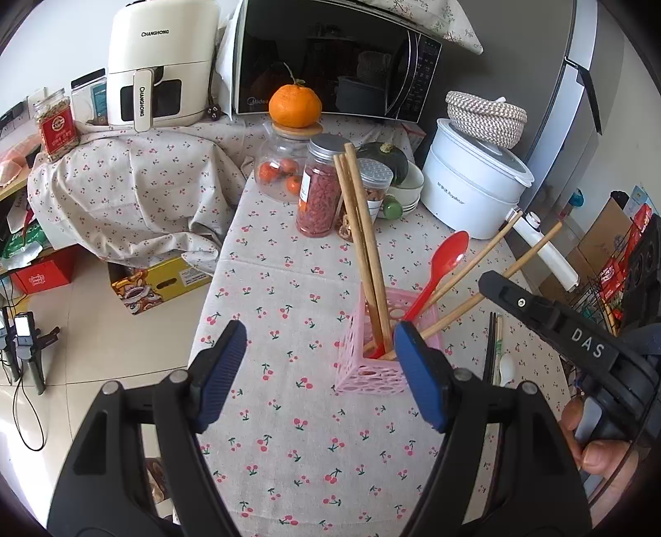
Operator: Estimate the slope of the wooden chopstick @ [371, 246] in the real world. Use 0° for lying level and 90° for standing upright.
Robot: 46°.
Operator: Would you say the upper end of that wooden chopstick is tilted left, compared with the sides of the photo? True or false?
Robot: True.
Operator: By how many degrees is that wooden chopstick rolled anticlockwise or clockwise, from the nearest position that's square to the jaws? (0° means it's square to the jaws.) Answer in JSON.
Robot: {"direction": "anticlockwise", "degrees": 14}
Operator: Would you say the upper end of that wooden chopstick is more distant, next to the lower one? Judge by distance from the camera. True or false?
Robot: False.
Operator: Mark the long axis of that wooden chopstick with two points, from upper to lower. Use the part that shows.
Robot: [347, 143] and [389, 351]
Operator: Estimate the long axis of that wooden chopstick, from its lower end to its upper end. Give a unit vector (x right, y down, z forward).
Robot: (-0.22, -0.95, -0.23)
